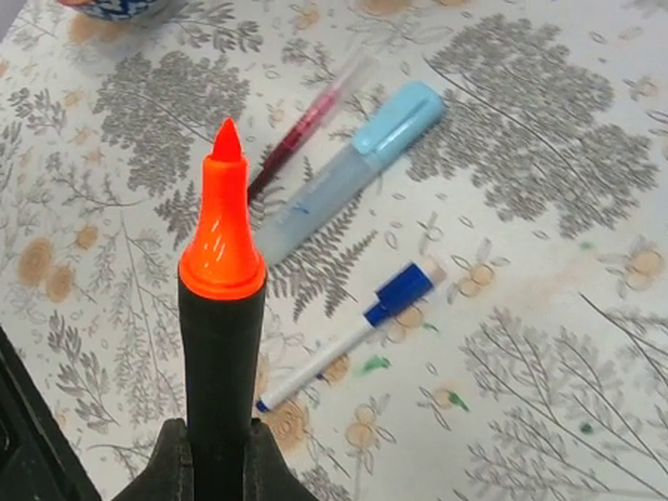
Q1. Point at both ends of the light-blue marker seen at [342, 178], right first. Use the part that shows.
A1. [434, 91] and [261, 256]

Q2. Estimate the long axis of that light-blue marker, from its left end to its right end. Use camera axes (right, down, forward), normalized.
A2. x=0.74, y=-0.67, z=-0.08

